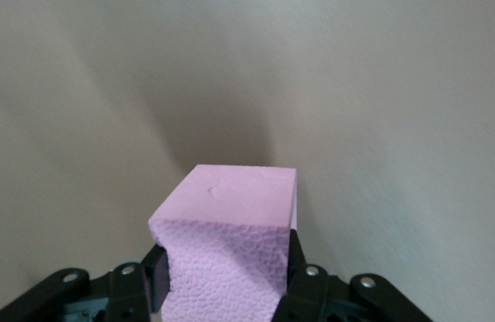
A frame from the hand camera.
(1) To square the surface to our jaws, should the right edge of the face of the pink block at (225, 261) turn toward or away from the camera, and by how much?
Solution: turn it 11° away from the camera
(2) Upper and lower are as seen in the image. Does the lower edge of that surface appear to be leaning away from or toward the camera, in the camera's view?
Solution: away
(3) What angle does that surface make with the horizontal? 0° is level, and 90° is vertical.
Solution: 2°
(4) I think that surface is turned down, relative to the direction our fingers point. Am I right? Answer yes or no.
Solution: yes
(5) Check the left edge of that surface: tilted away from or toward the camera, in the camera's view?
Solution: away
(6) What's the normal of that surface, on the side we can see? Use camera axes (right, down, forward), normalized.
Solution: x=-0.19, y=0.30, z=-0.93
